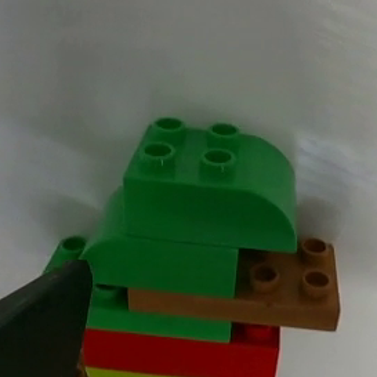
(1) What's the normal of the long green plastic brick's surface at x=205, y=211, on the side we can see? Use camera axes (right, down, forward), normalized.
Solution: x=-0.15, y=0.49, z=-0.86
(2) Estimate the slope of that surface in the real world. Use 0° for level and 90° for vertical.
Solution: 3°
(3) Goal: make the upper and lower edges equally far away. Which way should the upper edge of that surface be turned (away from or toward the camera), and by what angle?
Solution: turn it away from the camera by 32°
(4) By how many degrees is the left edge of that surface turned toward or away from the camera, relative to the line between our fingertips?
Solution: away by 4°
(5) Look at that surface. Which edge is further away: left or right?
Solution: left
